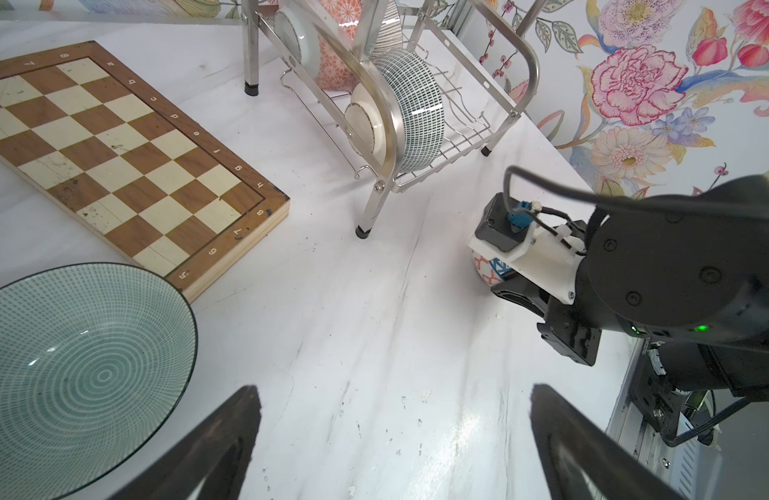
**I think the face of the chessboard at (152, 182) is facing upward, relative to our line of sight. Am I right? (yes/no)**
yes

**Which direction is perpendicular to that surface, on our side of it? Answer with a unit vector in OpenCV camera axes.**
x=0.35, y=-0.45, z=-0.82

